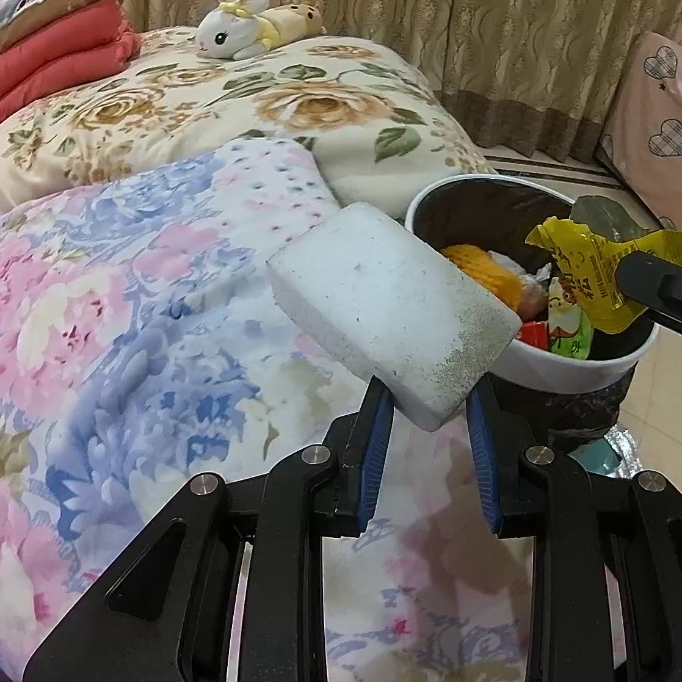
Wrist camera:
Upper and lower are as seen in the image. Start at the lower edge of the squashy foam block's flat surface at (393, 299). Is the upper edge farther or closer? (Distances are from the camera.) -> Farther
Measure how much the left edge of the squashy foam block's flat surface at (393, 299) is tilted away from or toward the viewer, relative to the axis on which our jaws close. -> 10 degrees toward
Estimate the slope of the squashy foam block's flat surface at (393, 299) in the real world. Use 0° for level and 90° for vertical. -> 11 degrees
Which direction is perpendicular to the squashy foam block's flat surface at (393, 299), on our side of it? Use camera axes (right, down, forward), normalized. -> x=-0.01, y=-0.43, z=-0.90
